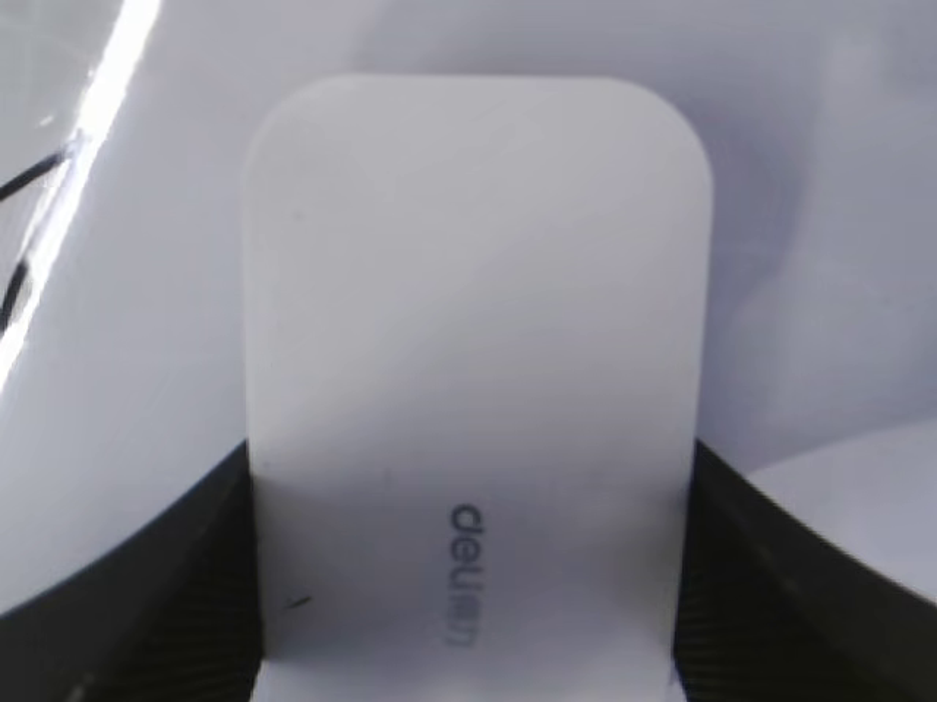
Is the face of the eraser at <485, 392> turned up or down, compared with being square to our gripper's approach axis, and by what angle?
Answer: 13 deg up
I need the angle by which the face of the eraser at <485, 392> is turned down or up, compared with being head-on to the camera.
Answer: 17 deg down
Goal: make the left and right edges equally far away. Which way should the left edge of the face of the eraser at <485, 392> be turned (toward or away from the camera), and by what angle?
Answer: Turn it 1 deg away from the camera
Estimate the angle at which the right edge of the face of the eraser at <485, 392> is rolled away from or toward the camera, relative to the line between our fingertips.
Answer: 2 deg toward the camera
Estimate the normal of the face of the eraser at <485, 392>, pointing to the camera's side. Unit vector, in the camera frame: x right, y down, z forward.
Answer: x=-0.01, y=0.24, z=-0.97
